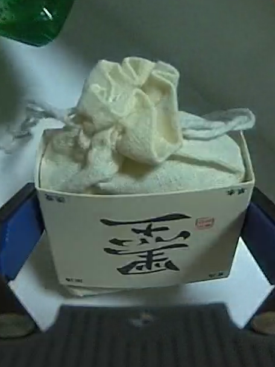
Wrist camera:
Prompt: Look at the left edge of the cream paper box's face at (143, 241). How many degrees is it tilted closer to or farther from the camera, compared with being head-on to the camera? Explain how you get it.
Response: Normal (right, down, forward): x=0.03, y=0.72, z=-0.70
Result: Closer by 4 degrees.

